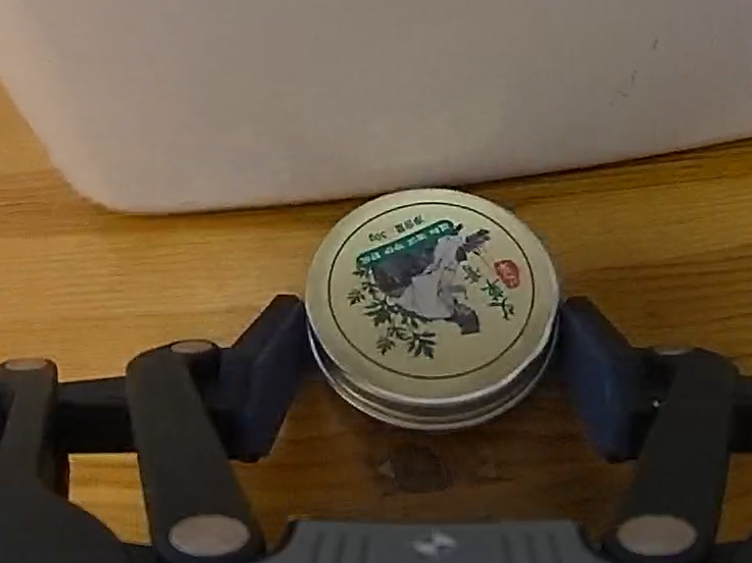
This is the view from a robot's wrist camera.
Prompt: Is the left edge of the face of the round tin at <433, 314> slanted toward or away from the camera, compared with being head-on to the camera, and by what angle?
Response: 0°

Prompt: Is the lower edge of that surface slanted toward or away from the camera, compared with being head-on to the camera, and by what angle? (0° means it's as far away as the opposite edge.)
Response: Toward by 27°

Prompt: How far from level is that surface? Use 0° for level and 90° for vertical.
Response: 0°

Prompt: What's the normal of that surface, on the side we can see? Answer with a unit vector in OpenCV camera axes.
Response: x=-0.06, y=-0.49, z=-0.87

